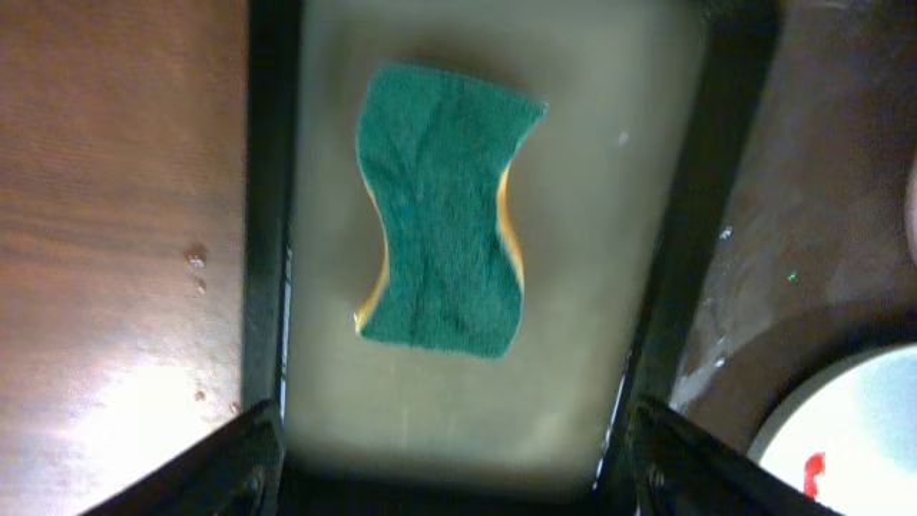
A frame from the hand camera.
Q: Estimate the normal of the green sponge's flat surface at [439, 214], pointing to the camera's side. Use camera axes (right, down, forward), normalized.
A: x=0.01, y=0.25, z=-0.97
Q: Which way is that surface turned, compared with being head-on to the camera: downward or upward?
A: Down.
